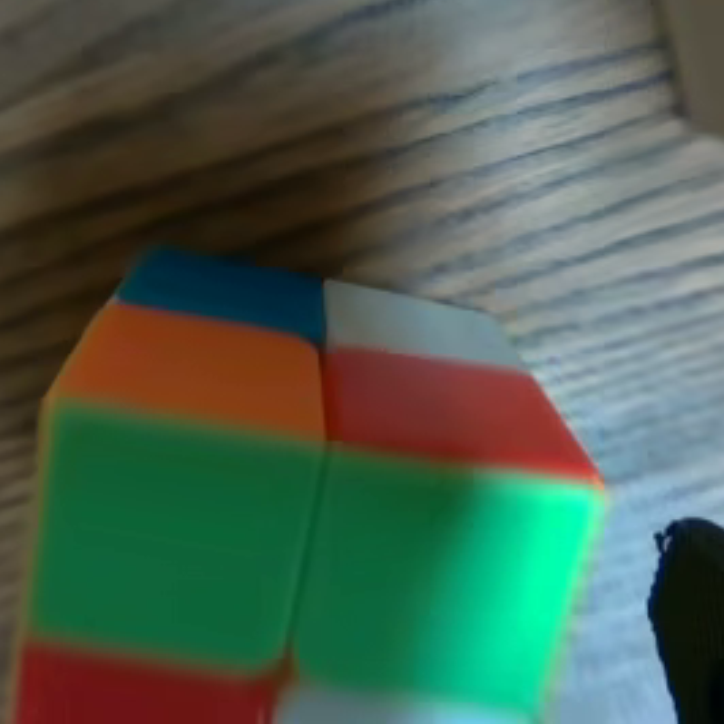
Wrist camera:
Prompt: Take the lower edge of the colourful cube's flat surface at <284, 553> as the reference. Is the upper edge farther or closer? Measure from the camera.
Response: Closer

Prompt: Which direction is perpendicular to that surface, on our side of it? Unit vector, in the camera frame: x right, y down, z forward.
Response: (0.07, 0.34, -0.94)

